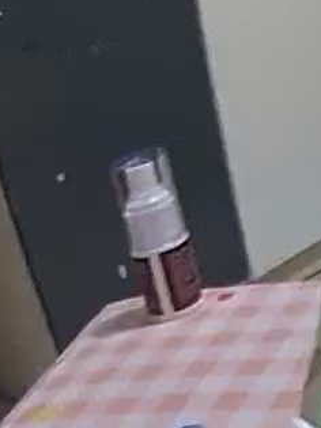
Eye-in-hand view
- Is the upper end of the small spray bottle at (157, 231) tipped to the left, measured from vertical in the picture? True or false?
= true
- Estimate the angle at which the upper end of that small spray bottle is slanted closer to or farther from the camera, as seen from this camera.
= closer by 6°
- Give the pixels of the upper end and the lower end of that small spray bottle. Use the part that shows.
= (136, 152) and (180, 310)
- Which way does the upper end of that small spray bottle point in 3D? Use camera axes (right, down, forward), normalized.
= [-0.29, -0.95, -0.09]
